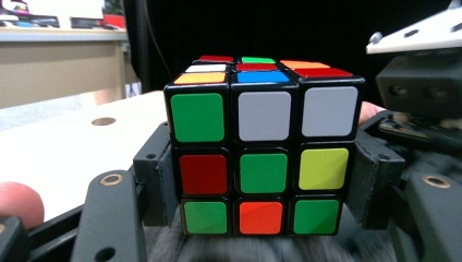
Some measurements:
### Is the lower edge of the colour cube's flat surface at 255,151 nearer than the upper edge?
No

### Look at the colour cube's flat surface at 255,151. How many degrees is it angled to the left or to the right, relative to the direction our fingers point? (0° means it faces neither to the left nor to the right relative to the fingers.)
1 degree left

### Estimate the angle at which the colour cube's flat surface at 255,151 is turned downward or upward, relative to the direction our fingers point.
3 degrees down

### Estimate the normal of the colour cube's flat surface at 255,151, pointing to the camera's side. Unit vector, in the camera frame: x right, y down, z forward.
(-0.01, 0.36, -0.93)

